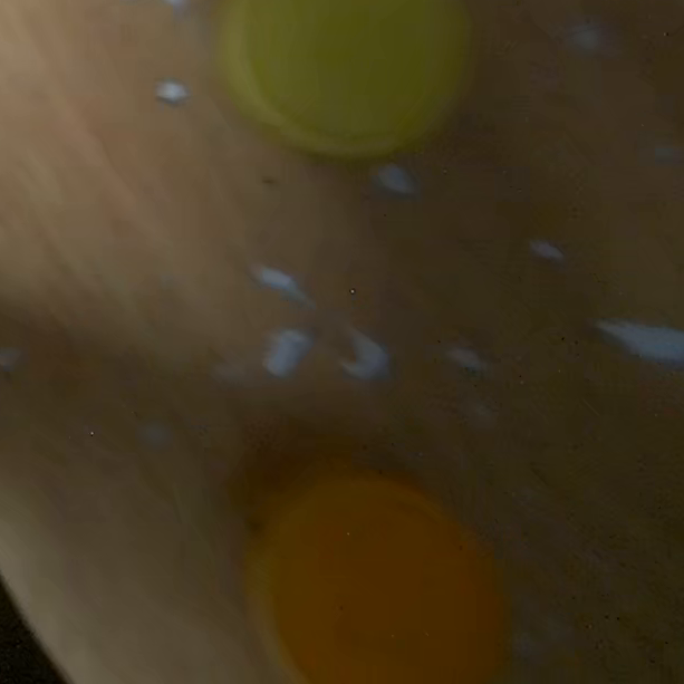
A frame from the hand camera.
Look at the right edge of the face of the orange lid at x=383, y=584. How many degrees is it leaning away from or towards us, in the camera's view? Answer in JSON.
{"direction": "away", "degrees": 27}

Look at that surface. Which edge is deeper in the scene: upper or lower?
the lower edge

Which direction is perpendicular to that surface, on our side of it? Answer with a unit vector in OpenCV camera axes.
(0.43, 0.19, -0.88)

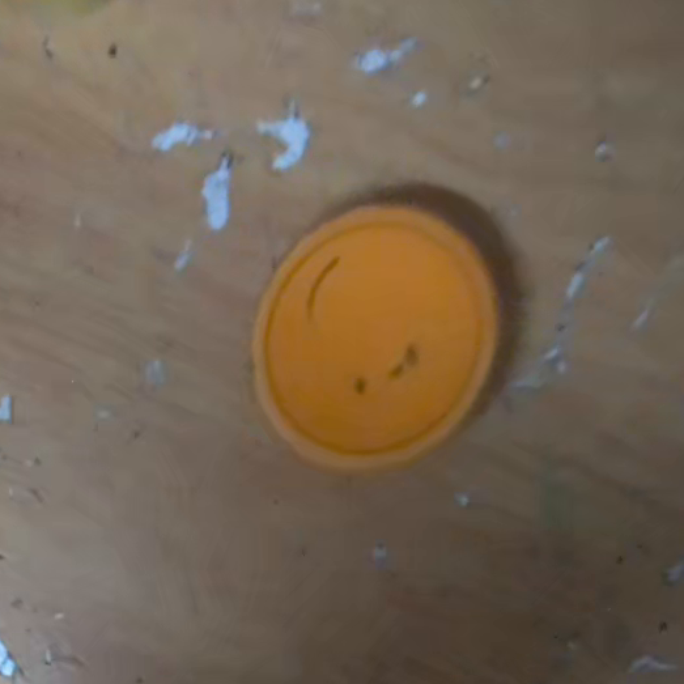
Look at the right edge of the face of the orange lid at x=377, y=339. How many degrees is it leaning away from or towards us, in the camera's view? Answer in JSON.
{"direction": "away", "degrees": 5}

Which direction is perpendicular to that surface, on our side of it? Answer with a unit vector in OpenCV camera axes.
(0.05, -0.08, -1.00)

